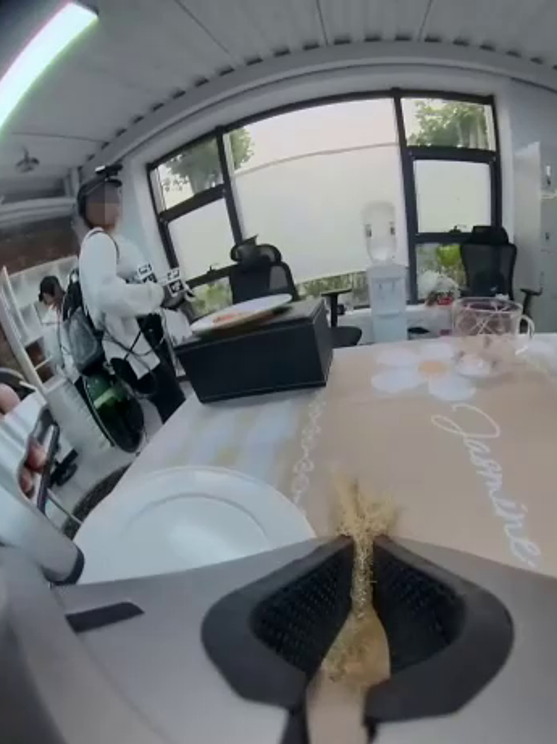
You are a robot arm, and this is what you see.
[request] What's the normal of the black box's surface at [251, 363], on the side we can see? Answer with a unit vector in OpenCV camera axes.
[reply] x=-0.26, y=0.46, z=-0.85
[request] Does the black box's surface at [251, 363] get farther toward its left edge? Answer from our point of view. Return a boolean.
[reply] True
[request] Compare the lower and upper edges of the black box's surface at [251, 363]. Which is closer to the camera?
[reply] Upper
